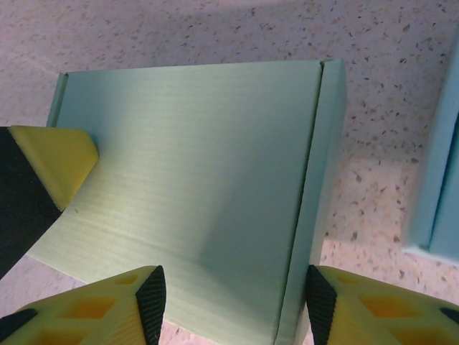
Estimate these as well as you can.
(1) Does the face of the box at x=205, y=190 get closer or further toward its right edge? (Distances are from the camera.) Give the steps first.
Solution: Normal (right, down, forward): (-0.43, -0.14, -0.89)
Result: closer
